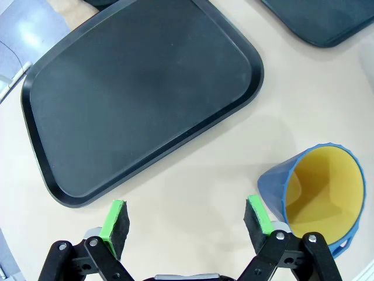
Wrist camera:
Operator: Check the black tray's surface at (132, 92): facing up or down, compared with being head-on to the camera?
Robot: Up
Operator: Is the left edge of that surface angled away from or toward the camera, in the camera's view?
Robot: Away
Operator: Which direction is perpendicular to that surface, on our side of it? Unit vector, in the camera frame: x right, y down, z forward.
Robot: x=-0.10, y=-0.14, z=-0.98
